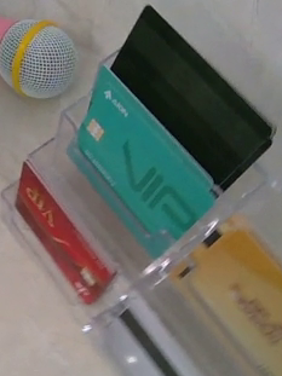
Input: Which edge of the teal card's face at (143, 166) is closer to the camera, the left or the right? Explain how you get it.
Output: Normal (right, down, forward): [-0.64, 0.24, -0.73]
Result: Right.
